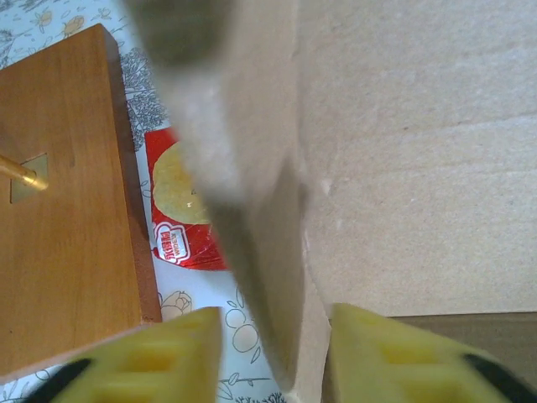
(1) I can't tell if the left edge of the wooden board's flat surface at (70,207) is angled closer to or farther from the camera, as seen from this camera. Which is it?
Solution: farther
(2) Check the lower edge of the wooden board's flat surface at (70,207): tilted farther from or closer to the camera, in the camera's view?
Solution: closer
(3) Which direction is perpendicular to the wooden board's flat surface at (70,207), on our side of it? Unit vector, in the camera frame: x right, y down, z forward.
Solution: [-0.24, -0.35, -0.91]
